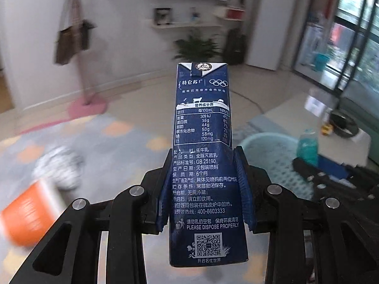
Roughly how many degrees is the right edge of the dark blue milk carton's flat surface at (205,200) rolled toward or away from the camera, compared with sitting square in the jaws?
Away from the camera by 3°.
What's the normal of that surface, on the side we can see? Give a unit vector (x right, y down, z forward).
x=0.00, y=-0.39, z=-0.92
